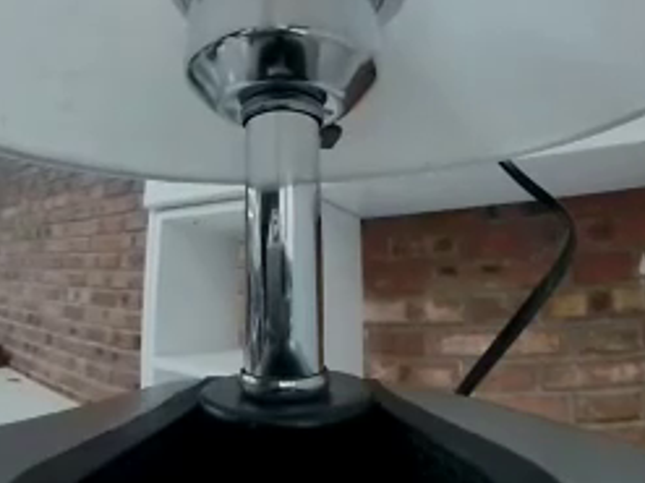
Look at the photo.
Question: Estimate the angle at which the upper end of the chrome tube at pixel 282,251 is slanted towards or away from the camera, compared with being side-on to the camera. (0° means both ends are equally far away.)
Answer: 2° away from the camera

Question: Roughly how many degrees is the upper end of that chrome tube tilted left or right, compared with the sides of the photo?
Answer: 0°

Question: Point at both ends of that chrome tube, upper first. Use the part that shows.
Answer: 281,108 and 283,400

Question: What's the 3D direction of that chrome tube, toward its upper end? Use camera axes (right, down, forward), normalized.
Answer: (-0.02, -1.00, 0.05)

